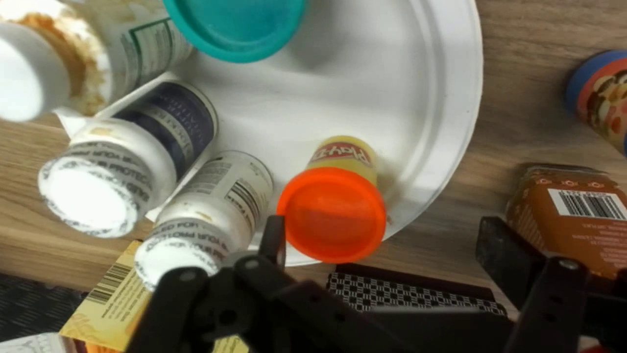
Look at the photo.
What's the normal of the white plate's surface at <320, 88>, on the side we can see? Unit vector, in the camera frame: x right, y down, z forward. x=-0.18, y=0.53, z=-0.83
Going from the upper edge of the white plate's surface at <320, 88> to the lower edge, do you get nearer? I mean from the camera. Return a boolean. false
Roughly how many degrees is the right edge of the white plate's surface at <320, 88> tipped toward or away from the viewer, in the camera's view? toward by 10°
